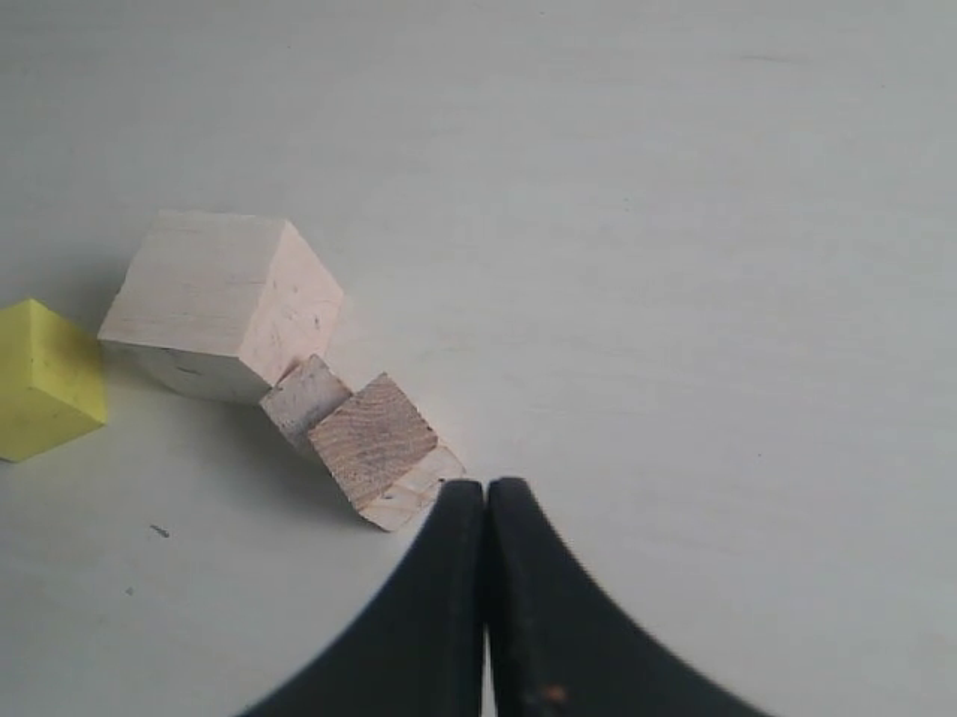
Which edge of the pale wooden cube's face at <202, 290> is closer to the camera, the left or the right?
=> right
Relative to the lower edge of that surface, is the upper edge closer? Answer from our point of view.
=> nope
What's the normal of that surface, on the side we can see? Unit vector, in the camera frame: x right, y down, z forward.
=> (-0.23, -0.41, -0.88)
